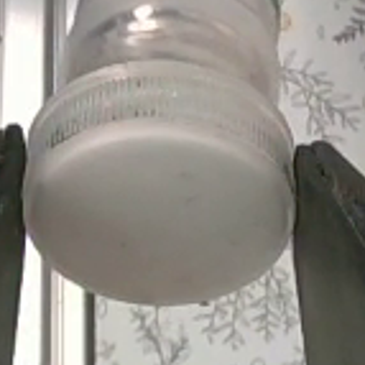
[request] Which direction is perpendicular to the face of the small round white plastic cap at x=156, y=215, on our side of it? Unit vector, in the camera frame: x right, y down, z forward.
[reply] [0.01, 0.64, -0.77]
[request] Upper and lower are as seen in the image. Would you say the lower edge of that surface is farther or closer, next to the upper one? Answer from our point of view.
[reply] Farther.
